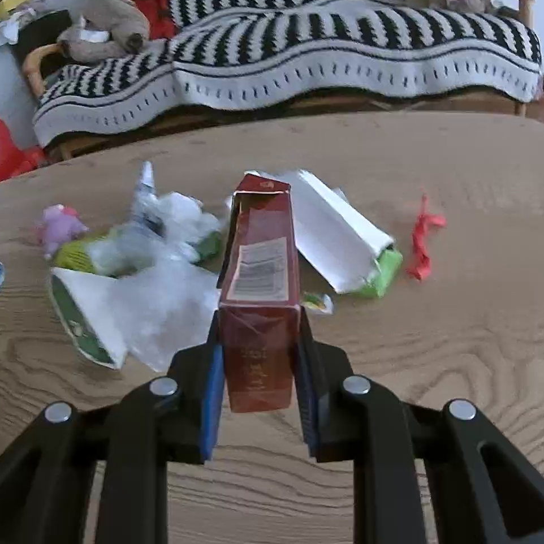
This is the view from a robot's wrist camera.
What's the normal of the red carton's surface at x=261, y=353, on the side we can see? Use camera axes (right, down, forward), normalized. [0.01, 0.40, -0.91]
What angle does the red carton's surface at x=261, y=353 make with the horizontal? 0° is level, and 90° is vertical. 63°
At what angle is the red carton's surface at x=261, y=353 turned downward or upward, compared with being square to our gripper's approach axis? down by 3°
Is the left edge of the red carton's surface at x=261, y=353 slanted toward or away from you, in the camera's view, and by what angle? away by 2°
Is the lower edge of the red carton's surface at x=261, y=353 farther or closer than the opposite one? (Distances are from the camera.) farther
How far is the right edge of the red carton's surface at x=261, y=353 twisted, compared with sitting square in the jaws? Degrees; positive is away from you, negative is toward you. -2
